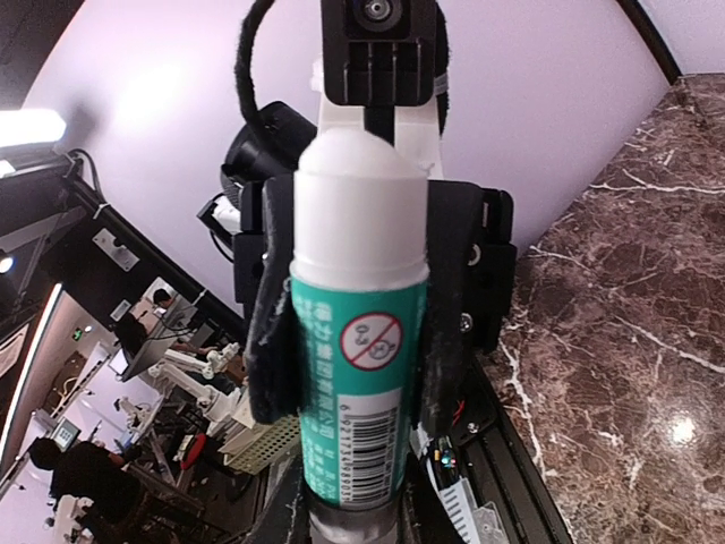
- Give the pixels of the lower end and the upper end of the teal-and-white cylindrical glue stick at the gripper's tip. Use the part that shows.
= (x=355, y=509) and (x=364, y=129)
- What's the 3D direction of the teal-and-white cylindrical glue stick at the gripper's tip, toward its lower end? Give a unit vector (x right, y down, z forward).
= [-0.02, 0.97, 0.26]
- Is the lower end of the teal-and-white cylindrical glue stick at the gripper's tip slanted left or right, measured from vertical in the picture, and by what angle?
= Left by 1 deg
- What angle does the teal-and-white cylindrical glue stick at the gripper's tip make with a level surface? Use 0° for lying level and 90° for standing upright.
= 43 deg
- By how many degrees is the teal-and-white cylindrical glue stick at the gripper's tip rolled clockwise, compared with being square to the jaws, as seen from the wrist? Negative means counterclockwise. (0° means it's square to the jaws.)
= 1
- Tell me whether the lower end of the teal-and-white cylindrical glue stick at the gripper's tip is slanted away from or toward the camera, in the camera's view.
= Away
